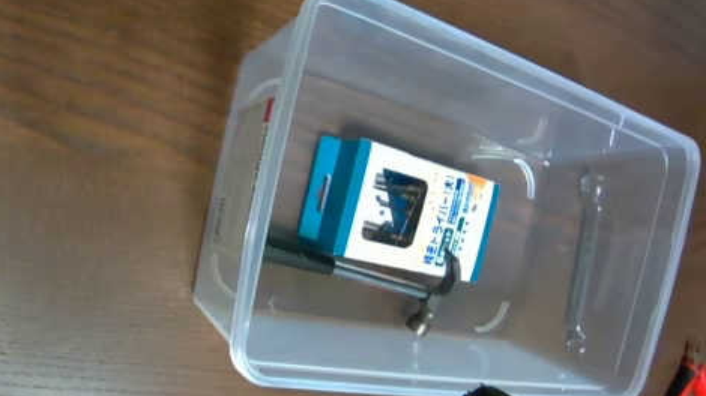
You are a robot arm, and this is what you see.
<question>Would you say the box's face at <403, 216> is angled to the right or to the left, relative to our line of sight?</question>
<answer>To the right.</answer>
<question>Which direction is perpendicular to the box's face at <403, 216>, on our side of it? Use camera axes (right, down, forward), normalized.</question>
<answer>(0.55, 0.07, -0.83)</answer>
